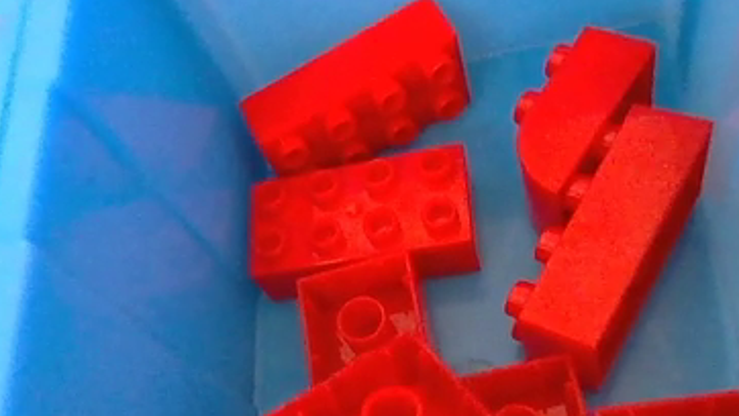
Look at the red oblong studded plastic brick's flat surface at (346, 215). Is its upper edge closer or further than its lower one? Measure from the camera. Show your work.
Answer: Normal (right, down, forward): (-0.24, -0.44, -0.87)
Result: further
